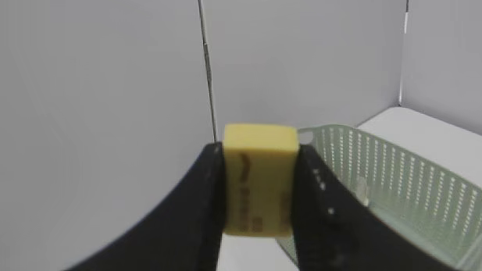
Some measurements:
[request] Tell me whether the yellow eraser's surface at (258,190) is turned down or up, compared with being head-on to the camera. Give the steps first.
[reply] Normal (right, down, forward): (-0.04, 0.51, -0.86)
Result: down
